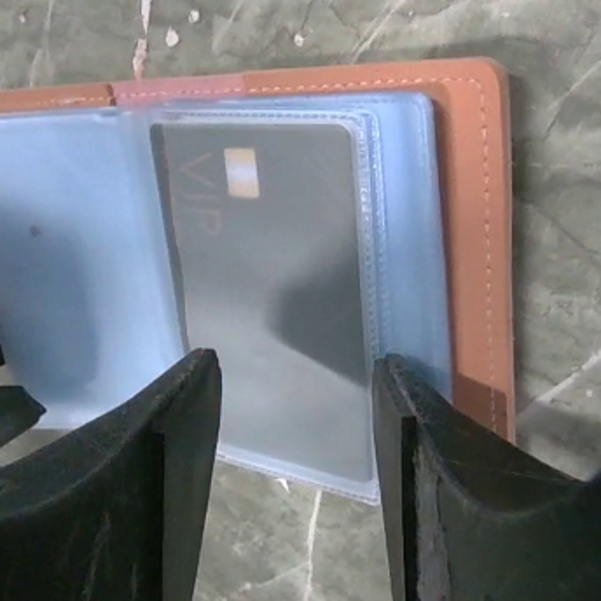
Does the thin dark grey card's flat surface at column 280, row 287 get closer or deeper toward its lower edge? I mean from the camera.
Deeper.
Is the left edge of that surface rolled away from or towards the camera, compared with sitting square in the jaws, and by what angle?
Away by 30°.
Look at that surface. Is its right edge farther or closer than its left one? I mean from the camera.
Closer.
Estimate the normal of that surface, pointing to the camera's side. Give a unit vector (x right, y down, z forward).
x=-0.52, y=0.36, z=-0.77
